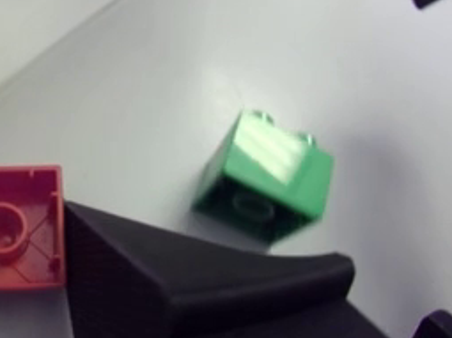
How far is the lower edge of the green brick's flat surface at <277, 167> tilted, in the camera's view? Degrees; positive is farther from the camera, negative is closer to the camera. -25
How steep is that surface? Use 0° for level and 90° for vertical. 1 deg
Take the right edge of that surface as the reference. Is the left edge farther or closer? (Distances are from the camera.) closer
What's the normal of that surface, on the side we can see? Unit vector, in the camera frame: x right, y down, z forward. [0.32, -0.38, -0.87]
